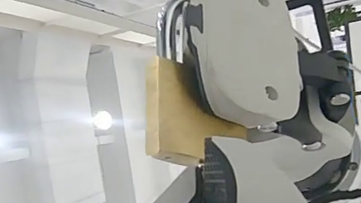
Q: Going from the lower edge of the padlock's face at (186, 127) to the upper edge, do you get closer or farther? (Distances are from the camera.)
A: farther
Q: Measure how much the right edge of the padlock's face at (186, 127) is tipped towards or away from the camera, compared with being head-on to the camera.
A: away by 33 degrees
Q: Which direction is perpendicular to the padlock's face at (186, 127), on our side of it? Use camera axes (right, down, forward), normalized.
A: x=0.51, y=-0.39, z=-0.77
